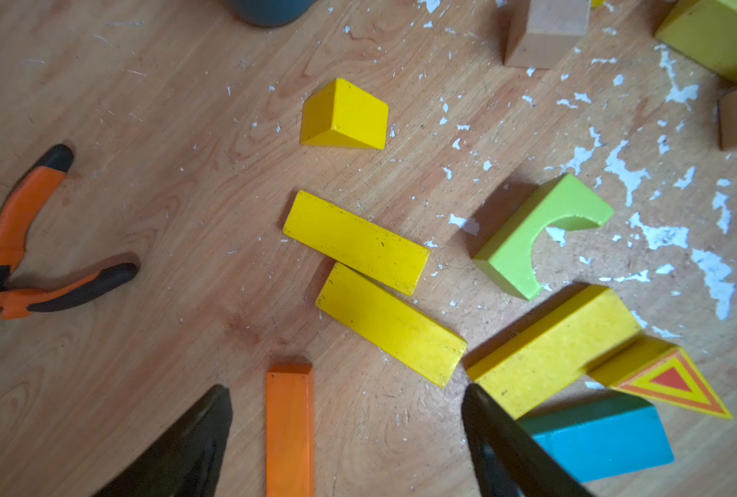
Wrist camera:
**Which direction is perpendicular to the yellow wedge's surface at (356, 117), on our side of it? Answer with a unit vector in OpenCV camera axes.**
x=0.64, y=0.09, z=-0.76

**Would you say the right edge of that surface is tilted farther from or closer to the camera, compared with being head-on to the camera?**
farther

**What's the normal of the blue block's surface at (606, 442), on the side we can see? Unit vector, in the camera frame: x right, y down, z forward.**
x=-0.07, y=-0.02, z=-1.00

